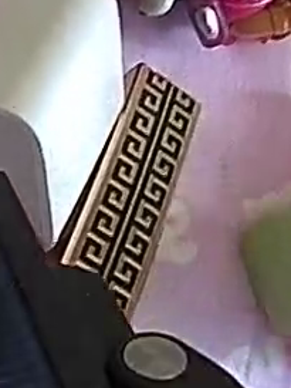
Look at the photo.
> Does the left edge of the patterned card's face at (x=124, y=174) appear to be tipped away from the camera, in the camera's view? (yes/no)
No
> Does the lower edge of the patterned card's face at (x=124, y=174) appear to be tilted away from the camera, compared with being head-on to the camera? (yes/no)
No
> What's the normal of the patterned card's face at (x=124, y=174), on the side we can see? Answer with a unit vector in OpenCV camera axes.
(0.56, -0.36, -0.75)
